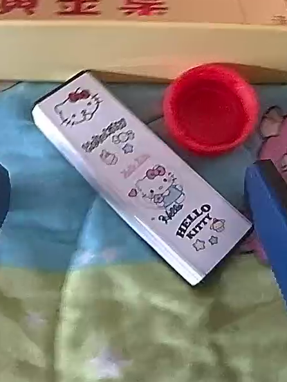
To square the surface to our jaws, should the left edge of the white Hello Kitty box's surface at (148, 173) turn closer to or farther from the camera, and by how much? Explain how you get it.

Normal (right, down, forward): [0.02, -0.30, -0.96]
Line between the fingertips: [1.00, 0.00, 0.05]
Result: Turn it closer to the camera by 2°.

